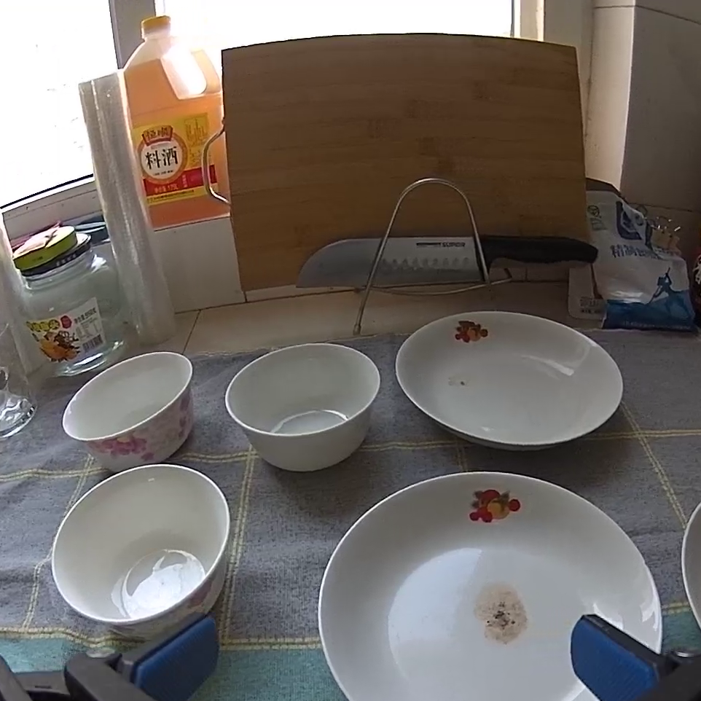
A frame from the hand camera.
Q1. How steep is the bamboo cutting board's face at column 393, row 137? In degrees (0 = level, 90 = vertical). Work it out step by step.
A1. Normal (right, down, forward): [0.07, 0.22, -0.97]
Up: [-0.08, -0.85, -0.53]
Result: 71 degrees.

